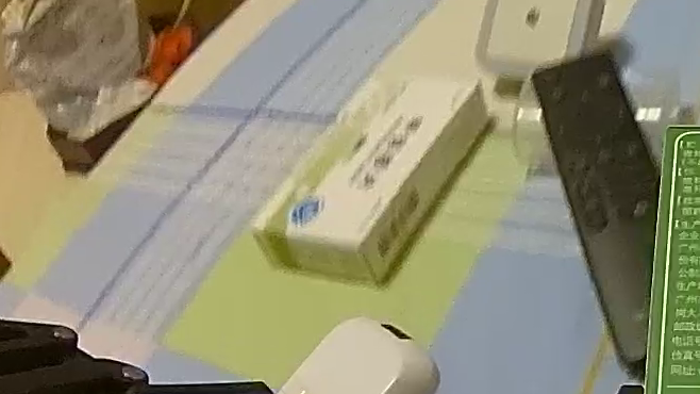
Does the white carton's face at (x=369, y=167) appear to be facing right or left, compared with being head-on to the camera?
Left
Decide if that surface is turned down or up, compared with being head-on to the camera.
Up
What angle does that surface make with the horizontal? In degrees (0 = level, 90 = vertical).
2 degrees
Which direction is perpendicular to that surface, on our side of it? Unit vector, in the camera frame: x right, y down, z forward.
[-0.36, -0.74, -0.57]
